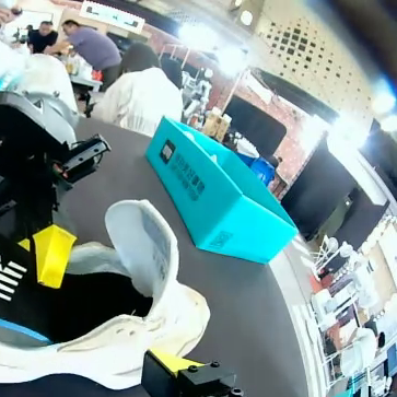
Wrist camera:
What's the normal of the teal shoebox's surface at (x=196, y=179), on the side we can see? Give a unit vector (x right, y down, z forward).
x=-0.70, y=-0.25, z=-0.67
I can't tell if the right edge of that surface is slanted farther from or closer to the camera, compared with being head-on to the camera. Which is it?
closer
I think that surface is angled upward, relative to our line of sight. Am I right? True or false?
true
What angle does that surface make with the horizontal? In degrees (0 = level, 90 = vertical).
89 deg
